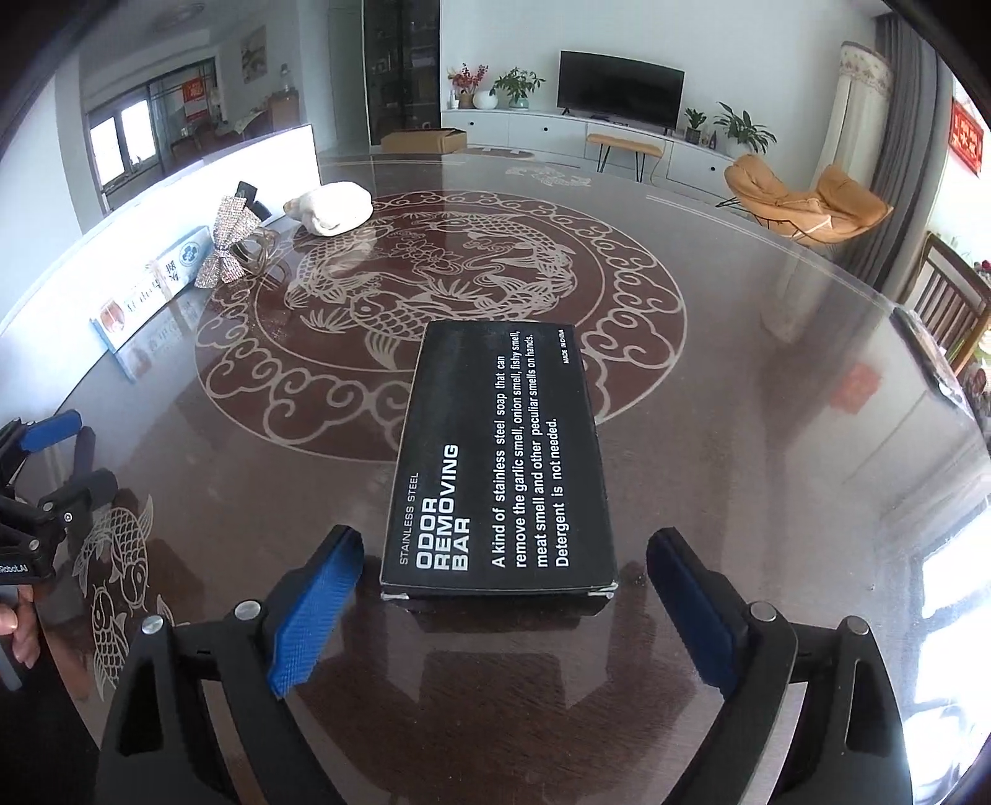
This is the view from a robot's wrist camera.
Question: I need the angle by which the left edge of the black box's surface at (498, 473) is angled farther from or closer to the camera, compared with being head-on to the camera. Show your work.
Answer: Normal (right, down, forward): [0.01, -0.66, -0.75]
Result: closer by 1 degree

